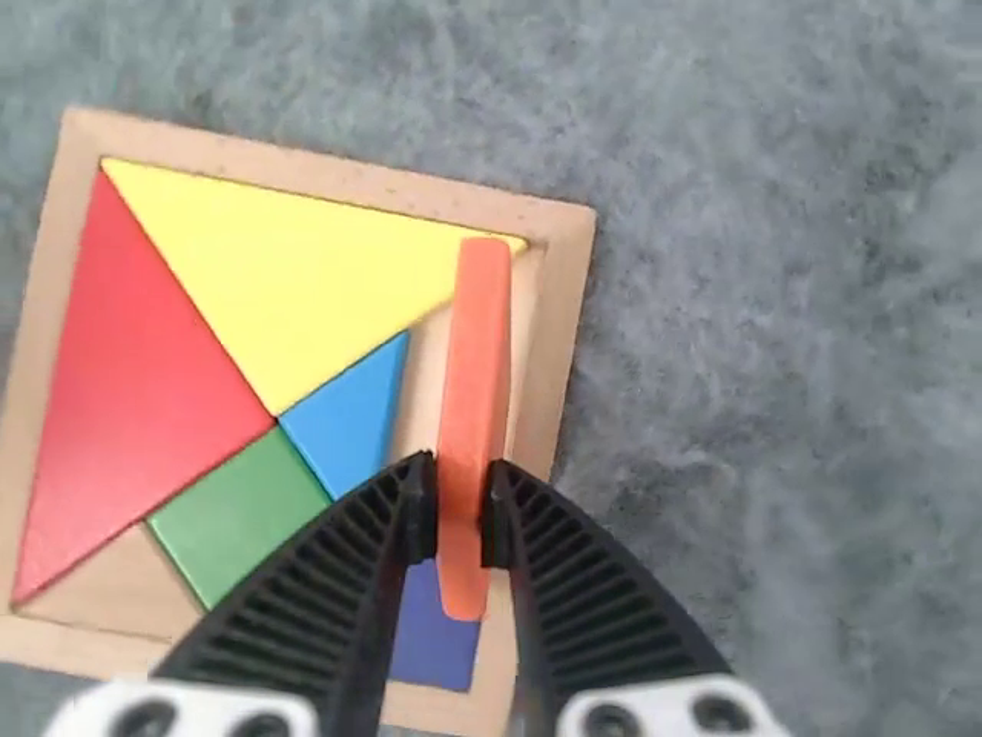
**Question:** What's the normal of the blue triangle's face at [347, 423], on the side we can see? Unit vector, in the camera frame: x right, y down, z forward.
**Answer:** x=0.04, y=-0.05, z=-1.00

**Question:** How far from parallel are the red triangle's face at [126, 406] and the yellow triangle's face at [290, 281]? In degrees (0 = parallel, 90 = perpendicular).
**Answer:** 1°

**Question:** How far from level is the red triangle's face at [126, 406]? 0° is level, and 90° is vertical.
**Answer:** 0°

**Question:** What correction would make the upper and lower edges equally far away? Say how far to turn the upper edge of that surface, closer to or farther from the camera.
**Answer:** 0°

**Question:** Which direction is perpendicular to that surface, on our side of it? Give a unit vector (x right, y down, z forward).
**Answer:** x=0.01, y=-0.05, z=-1.00

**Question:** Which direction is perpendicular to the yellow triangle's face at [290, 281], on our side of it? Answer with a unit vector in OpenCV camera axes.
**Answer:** x=0.03, y=-0.05, z=-1.00

